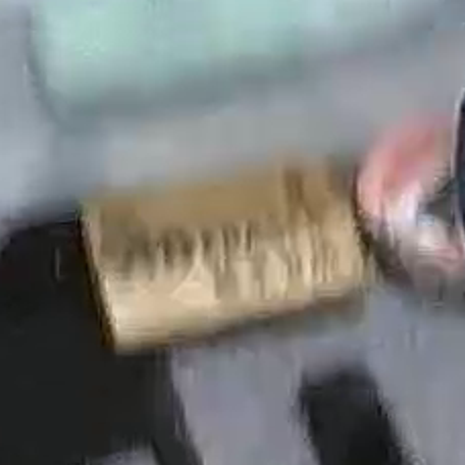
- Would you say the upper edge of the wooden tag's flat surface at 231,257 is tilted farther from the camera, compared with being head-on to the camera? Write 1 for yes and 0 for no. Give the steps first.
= Normal (right, down, forward): [0.16, -0.40, -0.90]
Result: 1
